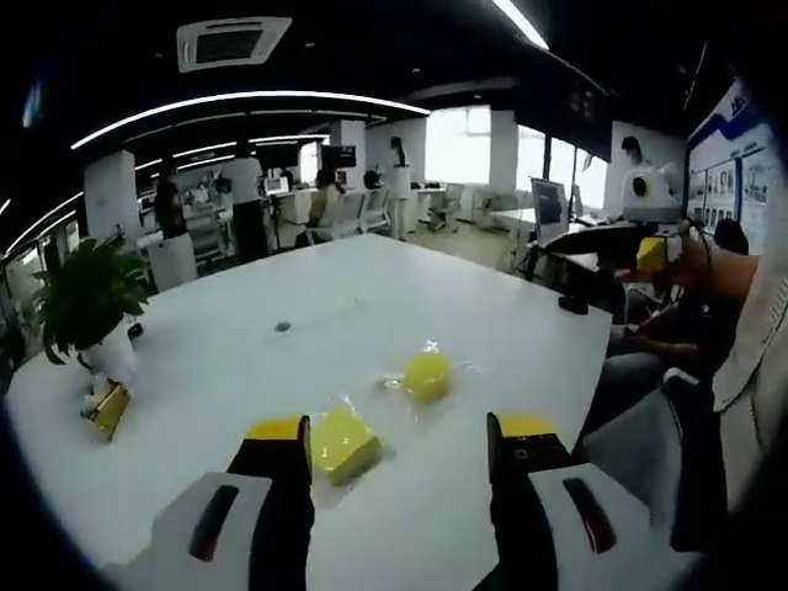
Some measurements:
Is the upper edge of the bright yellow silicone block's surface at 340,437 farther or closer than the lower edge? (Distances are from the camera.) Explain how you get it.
Normal (right, down, forward): [-0.01, -0.90, -0.44]
Result: Farther
